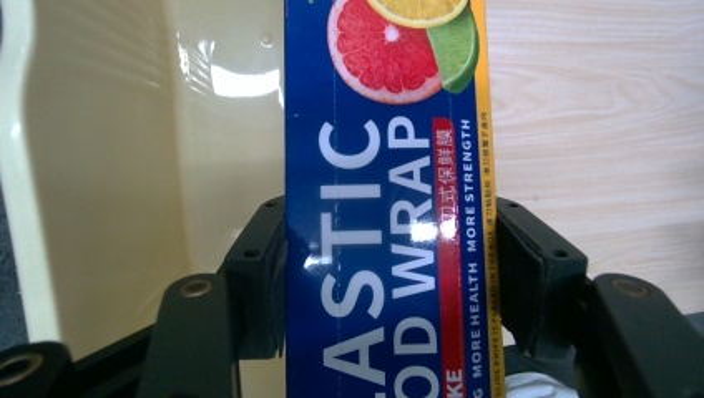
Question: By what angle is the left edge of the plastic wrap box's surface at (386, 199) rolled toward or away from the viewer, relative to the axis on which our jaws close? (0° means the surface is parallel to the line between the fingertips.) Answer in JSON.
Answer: {"direction": "toward", "degrees": 3}

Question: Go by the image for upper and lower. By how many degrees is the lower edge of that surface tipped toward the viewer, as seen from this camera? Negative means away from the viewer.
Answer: 6

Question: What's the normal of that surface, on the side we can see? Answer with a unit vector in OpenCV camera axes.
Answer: [0.06, -0.10, -0.99]

